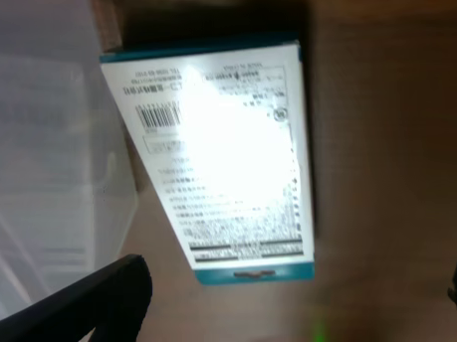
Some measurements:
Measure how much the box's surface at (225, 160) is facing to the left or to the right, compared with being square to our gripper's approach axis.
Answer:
right by 3°
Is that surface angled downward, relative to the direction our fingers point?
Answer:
yes
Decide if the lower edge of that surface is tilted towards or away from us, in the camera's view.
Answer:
away
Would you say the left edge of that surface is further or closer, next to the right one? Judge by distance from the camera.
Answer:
further
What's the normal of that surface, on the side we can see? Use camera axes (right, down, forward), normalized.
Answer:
[-0.12, 0.62, -0.77]
